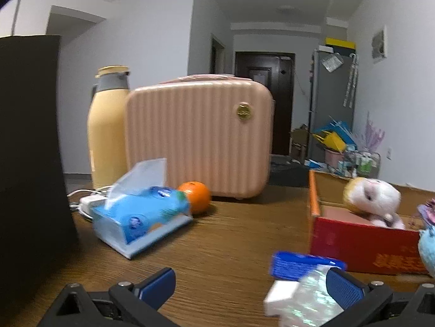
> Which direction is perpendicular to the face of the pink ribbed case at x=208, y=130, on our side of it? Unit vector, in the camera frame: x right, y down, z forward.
(-0.23, 0.22, -0.95)
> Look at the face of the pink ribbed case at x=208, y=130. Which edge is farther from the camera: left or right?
The left edge
